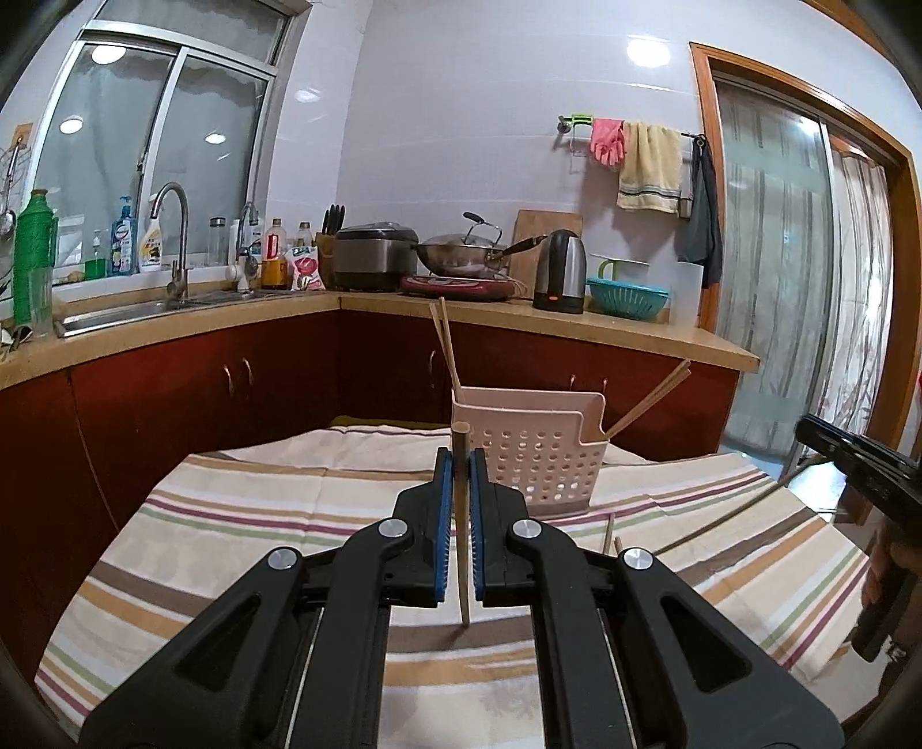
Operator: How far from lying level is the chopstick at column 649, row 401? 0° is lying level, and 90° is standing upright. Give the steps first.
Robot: Ends: left column 604, row 438; right column 691, row 362
Axis, right to left (right, down, forward): x=-0.53, y=0.64, z=0.55
Up: x=0.08, y=-0.95, z=-0.29
Result: 55°
